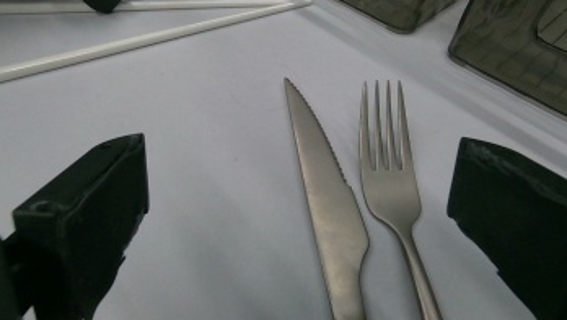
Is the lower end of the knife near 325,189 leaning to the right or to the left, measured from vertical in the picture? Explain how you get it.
Ends: lower 363,317; upper 292,77
Result: To the right

